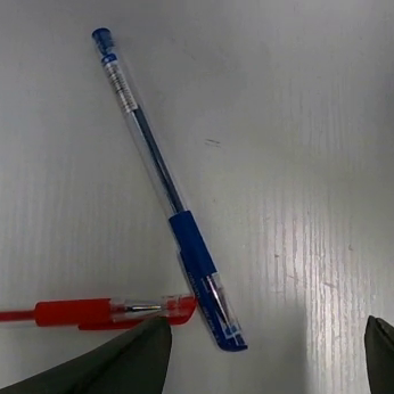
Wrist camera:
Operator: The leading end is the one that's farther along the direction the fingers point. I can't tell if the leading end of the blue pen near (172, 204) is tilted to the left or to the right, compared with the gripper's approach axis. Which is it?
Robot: to the left
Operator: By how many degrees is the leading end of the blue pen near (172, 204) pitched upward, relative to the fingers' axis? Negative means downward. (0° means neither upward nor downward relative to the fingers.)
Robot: 39
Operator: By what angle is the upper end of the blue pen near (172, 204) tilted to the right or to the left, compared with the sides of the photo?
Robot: to the left by 23 degrees
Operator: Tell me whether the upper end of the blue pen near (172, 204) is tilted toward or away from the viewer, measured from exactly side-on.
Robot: away from the viewer
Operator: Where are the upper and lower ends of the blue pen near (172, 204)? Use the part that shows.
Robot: (98, 29) and (236, 353)
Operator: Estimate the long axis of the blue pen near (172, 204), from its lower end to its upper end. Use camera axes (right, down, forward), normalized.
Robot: (-0.37, -0.90, 0.24)
